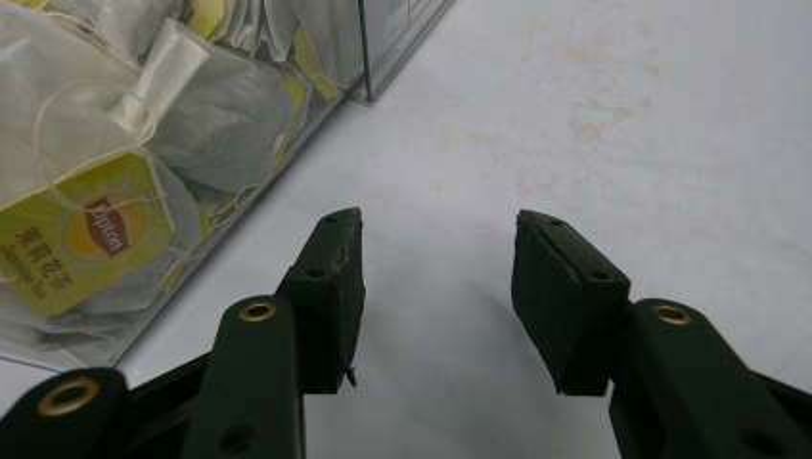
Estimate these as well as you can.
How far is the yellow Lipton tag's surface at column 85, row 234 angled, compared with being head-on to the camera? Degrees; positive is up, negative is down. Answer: -27
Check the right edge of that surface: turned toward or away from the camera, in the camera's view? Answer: away
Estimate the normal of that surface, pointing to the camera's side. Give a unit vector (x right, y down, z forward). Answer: x=0.86, y=0.39, z=-0.34
